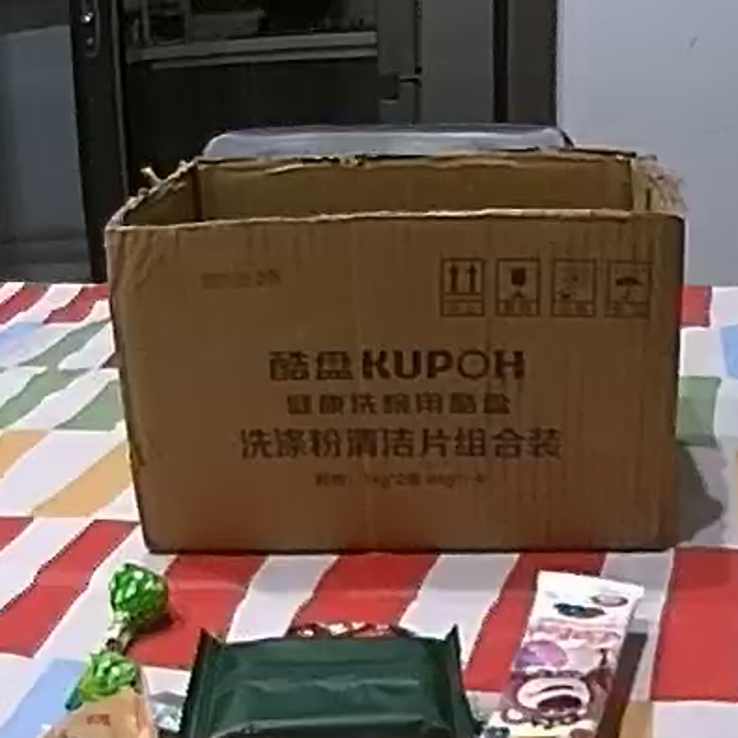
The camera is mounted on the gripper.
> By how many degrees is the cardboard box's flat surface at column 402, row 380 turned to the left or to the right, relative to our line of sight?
to the left by 6 deg
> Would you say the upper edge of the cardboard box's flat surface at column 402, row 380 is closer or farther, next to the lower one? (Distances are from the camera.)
closer
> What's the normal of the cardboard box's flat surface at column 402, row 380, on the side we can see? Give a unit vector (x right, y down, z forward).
(-0.12, 0.38, -0.92)
